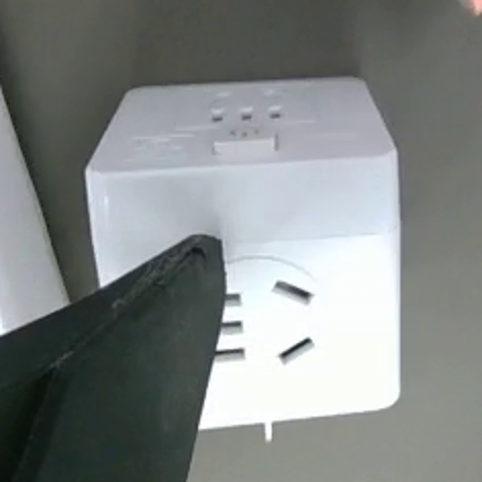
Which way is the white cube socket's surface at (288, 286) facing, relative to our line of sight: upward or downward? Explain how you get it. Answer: Normal (right, down, forward): x=-0.01, y=0.43, z=-0.90
Result: down
